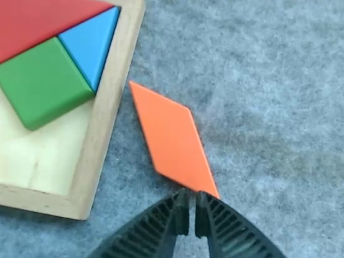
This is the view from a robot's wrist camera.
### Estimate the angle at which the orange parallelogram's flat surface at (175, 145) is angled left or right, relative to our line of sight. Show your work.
Normal (right, down, forward): (-0.05, -0.19, -0.98)
Result: left by 2 deg

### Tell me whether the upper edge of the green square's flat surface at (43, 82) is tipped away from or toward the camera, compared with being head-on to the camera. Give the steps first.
Normal (right, down, forward): (-0.04, -0.25, -0.97)
Result: away from the camera

